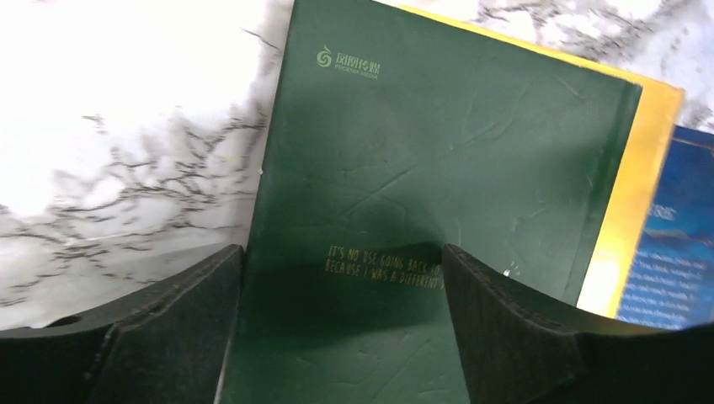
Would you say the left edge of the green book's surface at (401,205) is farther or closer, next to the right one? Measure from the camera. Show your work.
Normal (right, down, forward): x=0.17, y=0.12, z=-0.98
Result: closer
